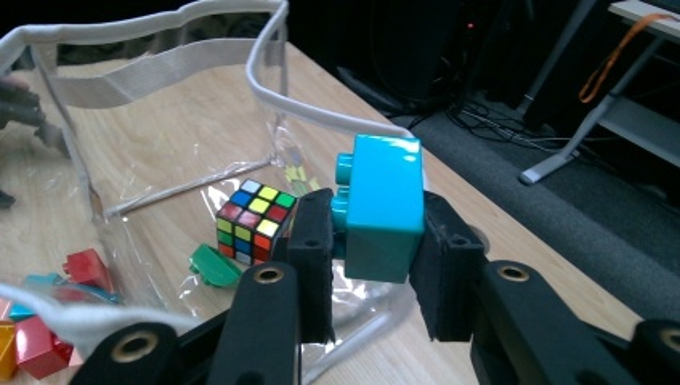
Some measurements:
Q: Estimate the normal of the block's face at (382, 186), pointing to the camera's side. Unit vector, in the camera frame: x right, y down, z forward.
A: [-0.05, -0.65, -0.76]
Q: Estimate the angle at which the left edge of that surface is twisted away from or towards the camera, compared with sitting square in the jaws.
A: 3° away
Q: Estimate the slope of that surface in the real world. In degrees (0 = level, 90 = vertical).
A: 14°
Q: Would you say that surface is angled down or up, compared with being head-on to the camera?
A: up
